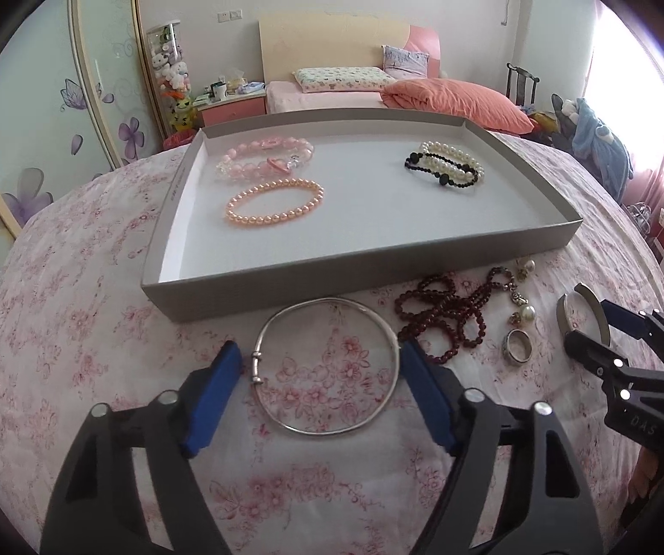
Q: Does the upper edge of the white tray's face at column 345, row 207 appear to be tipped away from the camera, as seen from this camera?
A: Yes
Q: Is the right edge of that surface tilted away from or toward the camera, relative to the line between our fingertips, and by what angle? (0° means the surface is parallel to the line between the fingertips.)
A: Toward by 1 degree
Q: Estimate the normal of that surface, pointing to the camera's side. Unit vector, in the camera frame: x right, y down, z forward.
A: [0.03, -0.57, -0.82]
